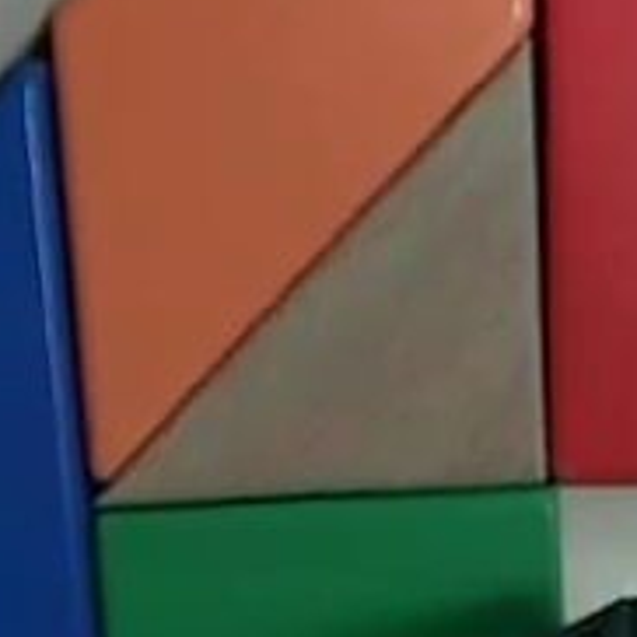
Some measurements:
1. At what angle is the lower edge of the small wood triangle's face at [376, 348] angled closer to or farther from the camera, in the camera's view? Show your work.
Normal (right, down, forward): [-0.09, 0.03, -1.00]
Result: Farther by 3°.
